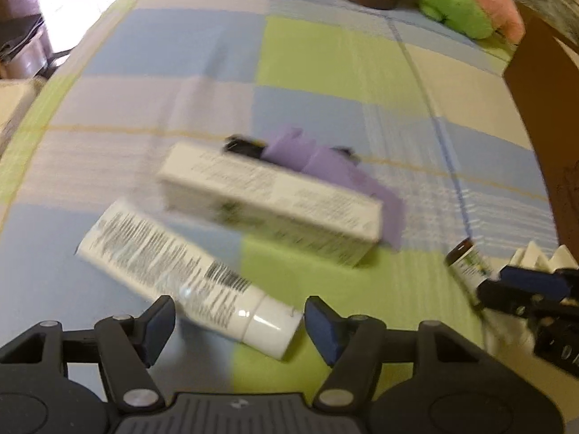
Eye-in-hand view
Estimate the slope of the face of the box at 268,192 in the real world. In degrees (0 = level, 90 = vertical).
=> 2 degrees.
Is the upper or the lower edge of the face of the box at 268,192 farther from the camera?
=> Upper.
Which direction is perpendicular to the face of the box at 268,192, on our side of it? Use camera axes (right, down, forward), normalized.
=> x=0.17, y=-0.45, z=-0.88
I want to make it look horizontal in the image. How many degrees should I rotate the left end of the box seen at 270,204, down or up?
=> Turn it 18 degrees down.
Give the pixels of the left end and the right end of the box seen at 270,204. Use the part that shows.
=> 159,169 and 379,241
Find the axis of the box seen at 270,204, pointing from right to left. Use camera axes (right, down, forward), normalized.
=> x=-0.95, y=-0.31, z=-0.03
